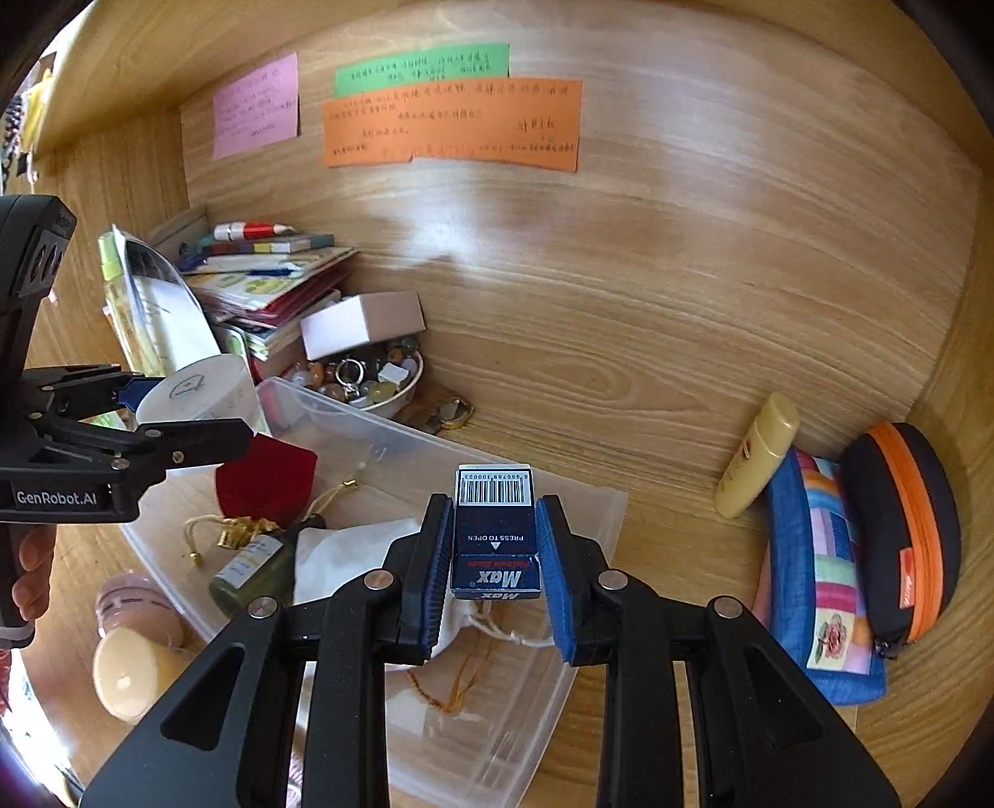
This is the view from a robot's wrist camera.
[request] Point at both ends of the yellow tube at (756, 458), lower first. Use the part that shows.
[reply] (720, 516) and (788, 398)
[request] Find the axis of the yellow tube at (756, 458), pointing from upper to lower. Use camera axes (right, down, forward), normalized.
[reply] [-0.04, 0.80, 0.60]
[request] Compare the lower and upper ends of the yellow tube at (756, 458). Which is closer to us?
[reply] the upper end
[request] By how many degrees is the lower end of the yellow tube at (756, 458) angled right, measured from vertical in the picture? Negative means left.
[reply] -30
